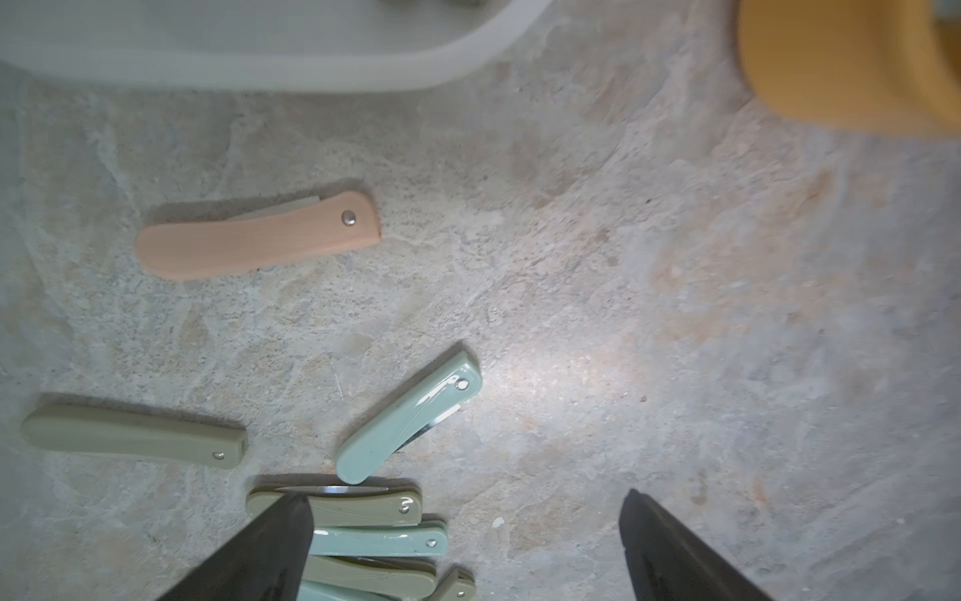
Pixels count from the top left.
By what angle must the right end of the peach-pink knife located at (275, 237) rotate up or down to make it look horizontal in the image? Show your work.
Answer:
Ends: right (378, 215); left (140, 267)
Result: Turn it down by 12 deg
